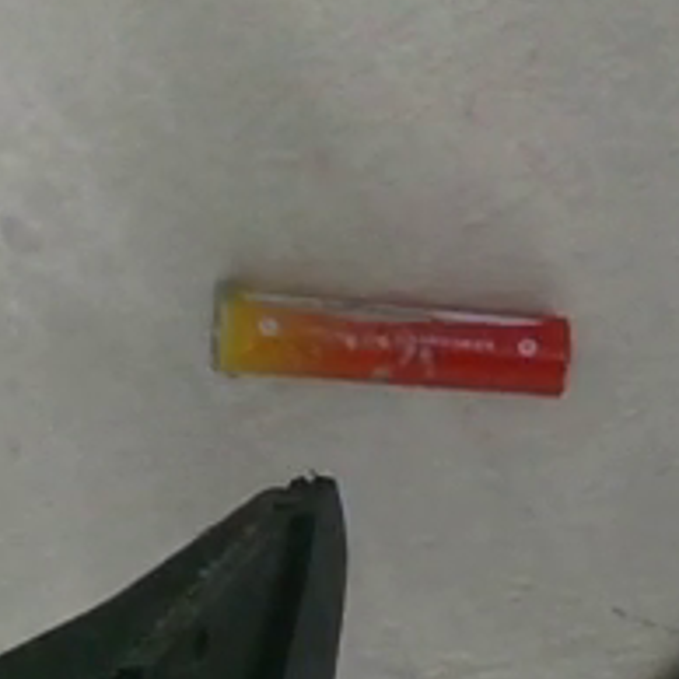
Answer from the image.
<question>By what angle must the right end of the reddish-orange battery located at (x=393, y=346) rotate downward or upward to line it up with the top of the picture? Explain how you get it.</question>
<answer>Ends: right (x=566, y=360); left (x=215, y=331)
Result: Turn it 5° up</answer>
